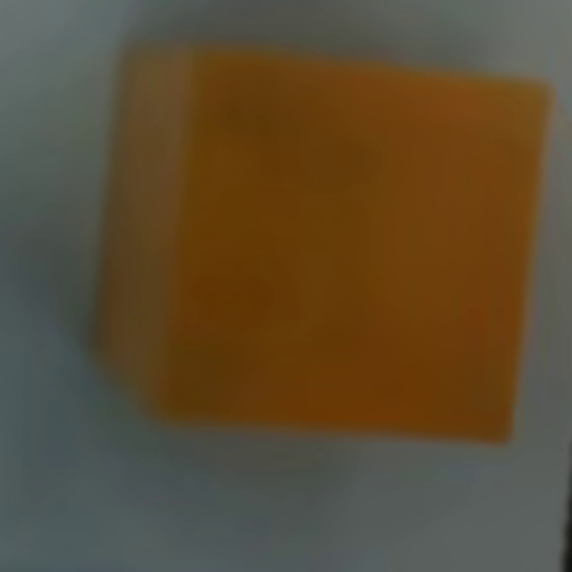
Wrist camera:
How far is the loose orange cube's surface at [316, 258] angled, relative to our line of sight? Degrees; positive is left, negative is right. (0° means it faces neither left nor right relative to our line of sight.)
-21
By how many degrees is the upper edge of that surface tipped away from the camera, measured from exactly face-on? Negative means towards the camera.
-3
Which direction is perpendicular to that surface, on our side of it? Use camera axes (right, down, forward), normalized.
[0.34, 0.06, -0.94]
